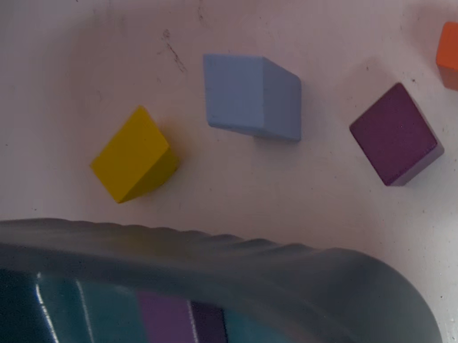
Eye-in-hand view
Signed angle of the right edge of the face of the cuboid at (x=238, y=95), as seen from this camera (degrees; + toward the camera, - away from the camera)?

39

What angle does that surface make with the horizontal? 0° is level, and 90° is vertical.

1°

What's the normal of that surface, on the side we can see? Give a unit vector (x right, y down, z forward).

[-0.65, 0.03, -0.76]

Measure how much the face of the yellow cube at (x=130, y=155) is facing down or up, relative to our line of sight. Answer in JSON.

{"direction": "down", "degrees": 3}

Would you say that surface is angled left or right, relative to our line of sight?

Left

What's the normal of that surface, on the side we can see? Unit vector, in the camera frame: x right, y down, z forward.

[-0.65, 0.04, -0.76]

